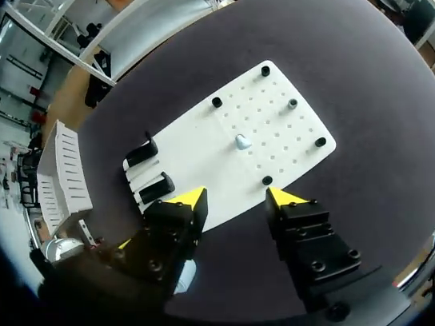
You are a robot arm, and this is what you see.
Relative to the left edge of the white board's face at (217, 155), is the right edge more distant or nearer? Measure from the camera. Nearer.
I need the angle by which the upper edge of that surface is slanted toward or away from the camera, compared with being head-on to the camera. 5 degrees away.
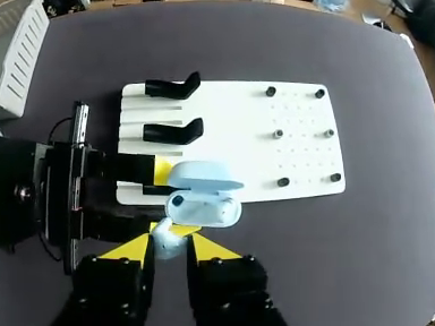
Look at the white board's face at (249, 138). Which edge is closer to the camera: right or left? Left.
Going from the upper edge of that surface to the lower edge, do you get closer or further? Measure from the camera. Closer.
